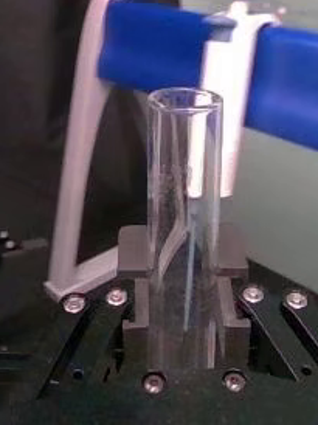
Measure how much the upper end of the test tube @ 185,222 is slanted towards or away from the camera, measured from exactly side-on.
towards by 25°
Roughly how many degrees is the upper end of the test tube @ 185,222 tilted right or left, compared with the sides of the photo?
right by 1°
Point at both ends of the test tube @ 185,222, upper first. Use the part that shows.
188,89 and 183,371
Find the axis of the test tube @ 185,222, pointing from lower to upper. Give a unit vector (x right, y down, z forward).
(0.01, -0.92, -0.39)
